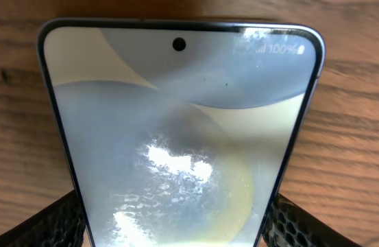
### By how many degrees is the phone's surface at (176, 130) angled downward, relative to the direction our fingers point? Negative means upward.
1

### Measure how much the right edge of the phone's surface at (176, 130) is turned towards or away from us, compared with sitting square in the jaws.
0 degrees.

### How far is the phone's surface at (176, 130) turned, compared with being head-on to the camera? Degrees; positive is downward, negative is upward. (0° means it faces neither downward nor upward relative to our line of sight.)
29

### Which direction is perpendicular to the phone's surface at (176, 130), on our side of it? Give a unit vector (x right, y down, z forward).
[0.03, 0.46, -0.89]

